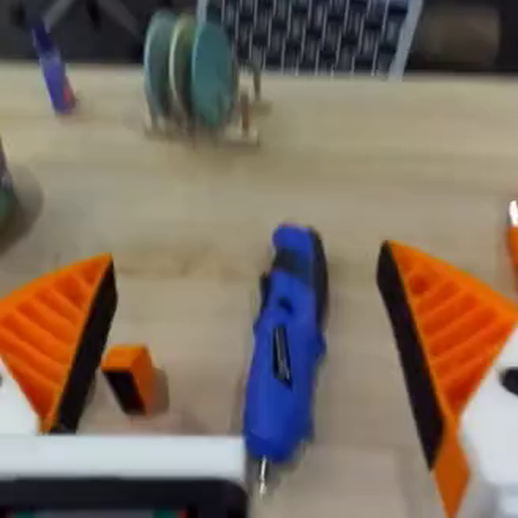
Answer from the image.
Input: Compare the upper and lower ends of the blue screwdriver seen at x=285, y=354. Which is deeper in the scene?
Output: upper
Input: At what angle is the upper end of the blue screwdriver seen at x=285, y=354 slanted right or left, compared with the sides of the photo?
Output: right by 9°
